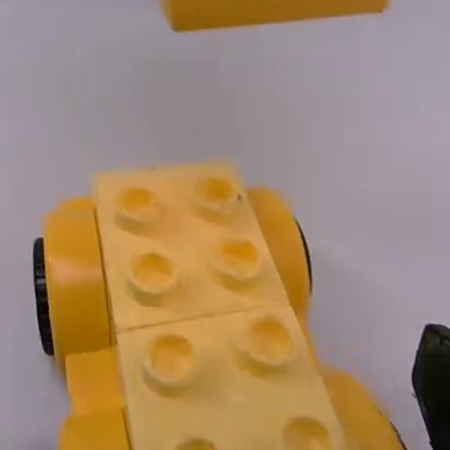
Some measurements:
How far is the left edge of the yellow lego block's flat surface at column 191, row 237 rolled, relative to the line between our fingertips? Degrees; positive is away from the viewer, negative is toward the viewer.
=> 0
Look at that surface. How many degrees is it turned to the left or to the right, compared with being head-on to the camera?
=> Right by 2 degrees.
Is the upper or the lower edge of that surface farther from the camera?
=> Upper.
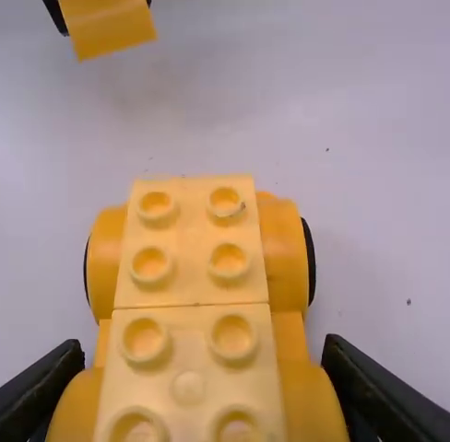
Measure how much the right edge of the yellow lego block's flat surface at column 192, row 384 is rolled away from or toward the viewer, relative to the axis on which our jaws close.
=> Toward by 2 degrees.
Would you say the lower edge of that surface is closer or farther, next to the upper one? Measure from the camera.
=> Closer.
